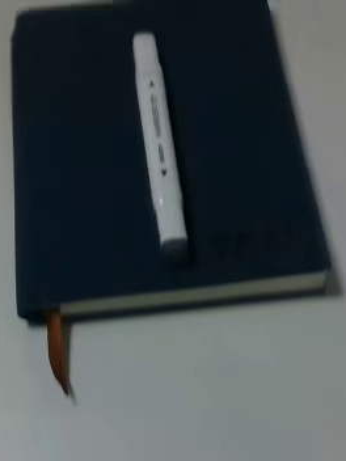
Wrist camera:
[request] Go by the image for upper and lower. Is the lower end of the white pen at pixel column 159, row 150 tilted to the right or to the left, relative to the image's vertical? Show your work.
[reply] Ends: lower column 175, row 260; upper column 141, row 32
Result: To the right
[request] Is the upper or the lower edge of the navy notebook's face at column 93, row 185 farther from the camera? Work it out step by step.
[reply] Normal (right, down, forward): x=-0.04, y=-0.59, z=-0.81
Result: The upper edge
